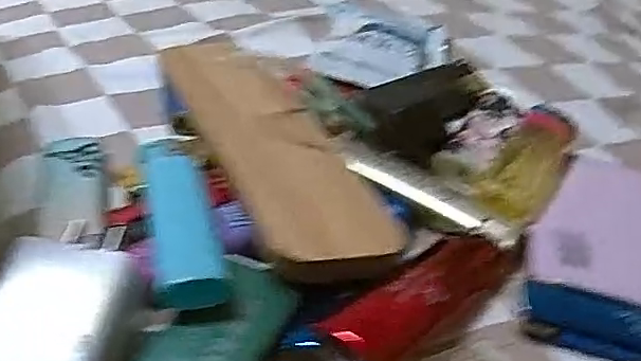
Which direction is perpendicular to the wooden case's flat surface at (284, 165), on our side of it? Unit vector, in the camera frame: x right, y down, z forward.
(0.12, -0.85, -0.51)
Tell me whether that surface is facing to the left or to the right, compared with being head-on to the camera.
Right.
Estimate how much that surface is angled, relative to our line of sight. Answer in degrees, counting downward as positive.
-60
